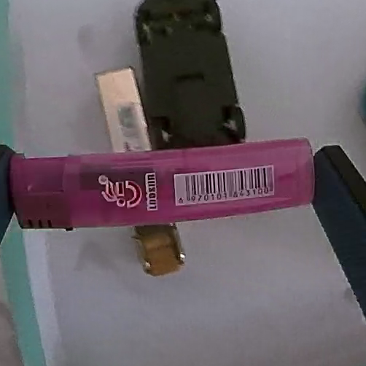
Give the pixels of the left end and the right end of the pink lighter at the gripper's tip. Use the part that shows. (9, 198) and (314, 167)
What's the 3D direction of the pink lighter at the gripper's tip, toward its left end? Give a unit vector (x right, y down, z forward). x=-0.99, y=0.11, z=-0.08
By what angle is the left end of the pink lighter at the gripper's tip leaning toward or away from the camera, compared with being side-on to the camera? Toward the camera by 2°.
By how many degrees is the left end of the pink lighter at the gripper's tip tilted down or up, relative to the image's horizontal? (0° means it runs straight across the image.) Down by 6°.
